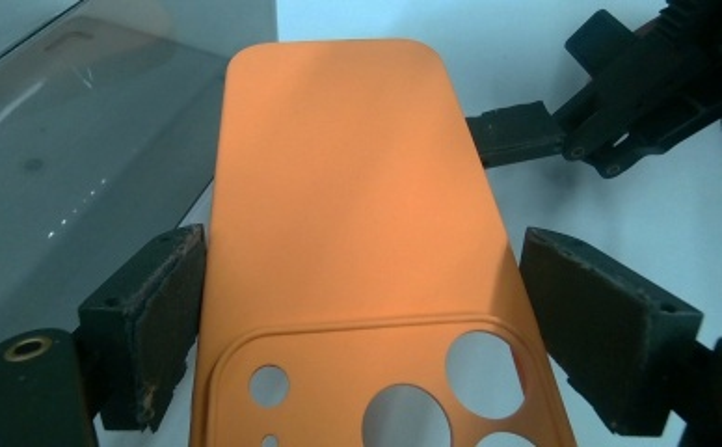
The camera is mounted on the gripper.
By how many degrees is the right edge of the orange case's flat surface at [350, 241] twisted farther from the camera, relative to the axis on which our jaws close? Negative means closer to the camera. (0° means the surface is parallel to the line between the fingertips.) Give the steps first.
Normal (right, down, forward): [0.09, -0.51, -0.85]
Line between the fingertips: [1.00, 0.01, 0.08]
Result: 1
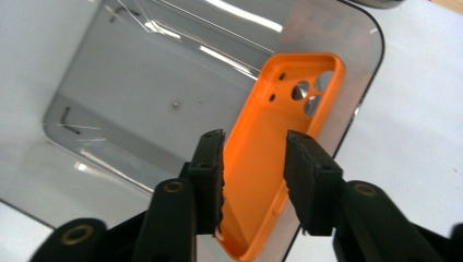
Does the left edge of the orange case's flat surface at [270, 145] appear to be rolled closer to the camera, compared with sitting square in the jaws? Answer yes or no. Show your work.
Normal (right, down, forward): [-0.71, -0.35, -0.60]
Line between the fingertips: [1.00, 0.01, 0.01]
Result: No
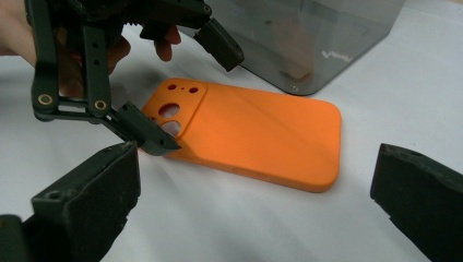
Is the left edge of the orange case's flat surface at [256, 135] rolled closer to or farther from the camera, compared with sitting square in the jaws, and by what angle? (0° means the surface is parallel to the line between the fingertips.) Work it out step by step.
Normal (right, down, forward): [-0.05, -0.61, -0.79]
Line between the fingertips: [1.00, 0.01, 0.01]
Result: 4° farther
